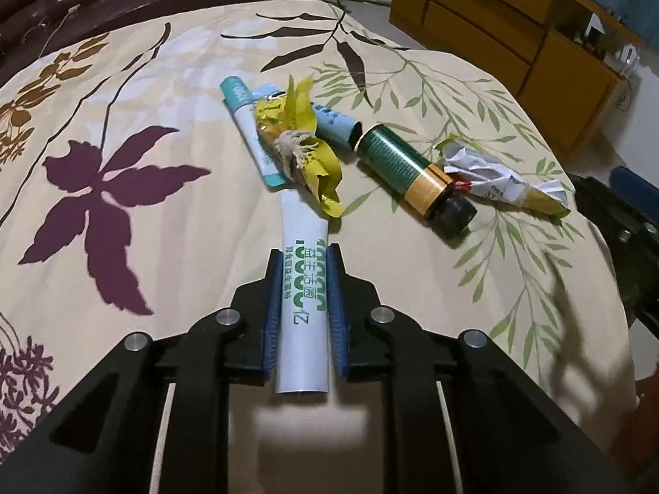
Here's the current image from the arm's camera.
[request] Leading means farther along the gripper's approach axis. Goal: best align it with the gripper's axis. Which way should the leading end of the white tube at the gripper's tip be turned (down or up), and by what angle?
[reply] turn it 31 degrees down
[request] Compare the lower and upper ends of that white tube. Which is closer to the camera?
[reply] lower
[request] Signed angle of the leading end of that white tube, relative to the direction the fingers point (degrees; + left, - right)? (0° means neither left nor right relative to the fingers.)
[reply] 0
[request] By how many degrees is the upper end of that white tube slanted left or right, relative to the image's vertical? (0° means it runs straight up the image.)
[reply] 0 degrees
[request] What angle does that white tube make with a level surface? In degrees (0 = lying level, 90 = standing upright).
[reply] 6 degrees
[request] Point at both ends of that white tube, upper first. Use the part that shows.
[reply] (303,188) and (304,393)
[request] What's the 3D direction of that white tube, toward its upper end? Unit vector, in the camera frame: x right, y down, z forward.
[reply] (-0.05, -0.85, 0.52)
